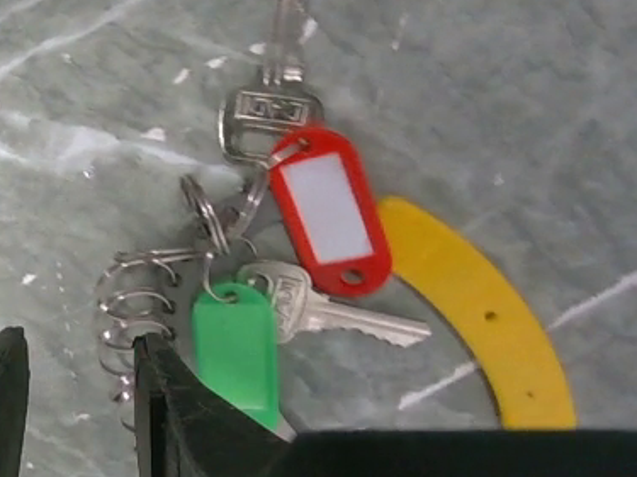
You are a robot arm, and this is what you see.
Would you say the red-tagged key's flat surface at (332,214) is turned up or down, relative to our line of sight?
down
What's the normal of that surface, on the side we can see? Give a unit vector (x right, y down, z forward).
x=-0.11, y=0.53, z=-0.84
